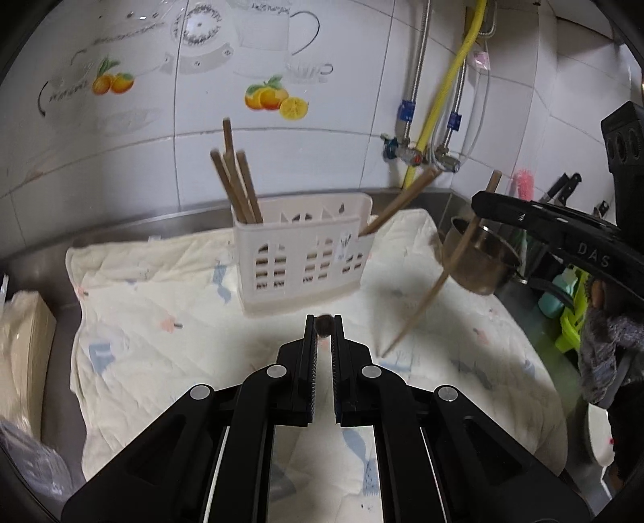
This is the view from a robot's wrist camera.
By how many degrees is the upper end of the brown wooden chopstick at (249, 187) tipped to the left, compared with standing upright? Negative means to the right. 12
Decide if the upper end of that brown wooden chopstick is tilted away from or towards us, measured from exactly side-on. towards
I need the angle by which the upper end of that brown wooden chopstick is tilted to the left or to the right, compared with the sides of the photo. 15 degrees left
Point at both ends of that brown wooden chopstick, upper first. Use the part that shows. (240, 150) and (260, 224)
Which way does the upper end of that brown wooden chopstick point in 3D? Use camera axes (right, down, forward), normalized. x=0.03, y=-0.46, z=-0.89
